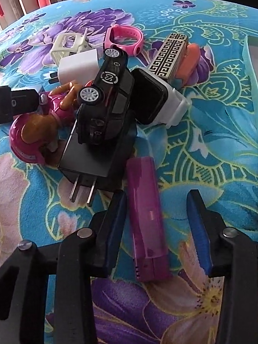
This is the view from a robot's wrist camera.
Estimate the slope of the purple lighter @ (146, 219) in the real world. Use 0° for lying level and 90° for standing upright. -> 2 degrees
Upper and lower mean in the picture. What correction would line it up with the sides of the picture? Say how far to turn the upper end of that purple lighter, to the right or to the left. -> Turn it right by 7 degrees
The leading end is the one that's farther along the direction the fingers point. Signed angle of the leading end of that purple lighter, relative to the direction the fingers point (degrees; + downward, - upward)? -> -41
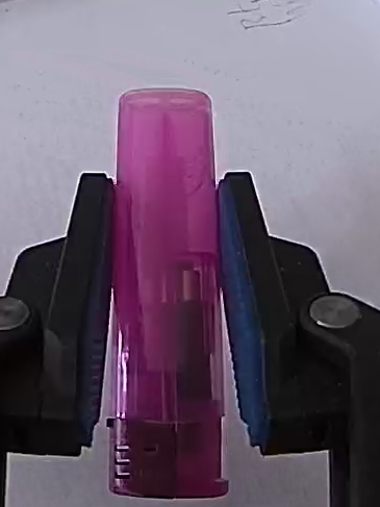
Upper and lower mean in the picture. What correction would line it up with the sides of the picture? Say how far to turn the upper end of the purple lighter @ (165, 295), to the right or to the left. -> Turn it right by 1 degree
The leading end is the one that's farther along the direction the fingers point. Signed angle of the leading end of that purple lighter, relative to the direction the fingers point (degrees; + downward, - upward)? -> -42
